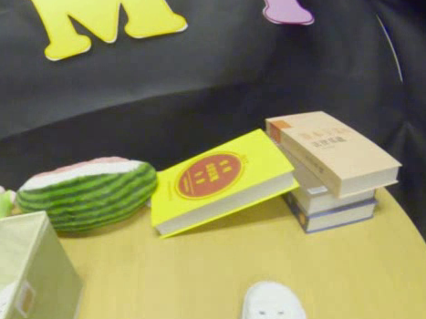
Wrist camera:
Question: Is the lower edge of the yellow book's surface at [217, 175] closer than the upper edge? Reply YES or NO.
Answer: YES

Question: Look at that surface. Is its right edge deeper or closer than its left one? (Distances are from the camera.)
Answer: Closer.

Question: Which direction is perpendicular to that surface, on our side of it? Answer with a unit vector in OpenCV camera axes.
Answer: (-0.42, -0.75, -0.51)

